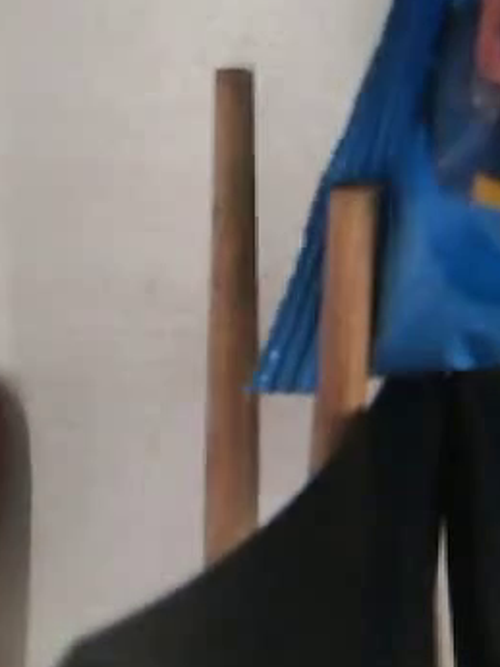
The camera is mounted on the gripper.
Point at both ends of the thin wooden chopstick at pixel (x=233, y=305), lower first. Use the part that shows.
(x=231, y=559) and (x=234, y=68)
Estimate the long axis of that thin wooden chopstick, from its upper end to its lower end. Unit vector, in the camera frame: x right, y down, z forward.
[0.01, 0.97, 0.23]
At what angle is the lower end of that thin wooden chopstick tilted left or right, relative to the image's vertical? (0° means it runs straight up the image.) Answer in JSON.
{"direction": "none", "degrees": 0}
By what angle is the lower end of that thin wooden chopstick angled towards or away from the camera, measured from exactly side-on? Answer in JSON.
{"direction": "away", "degrees": 12}
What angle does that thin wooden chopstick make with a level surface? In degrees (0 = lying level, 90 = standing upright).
1 deg
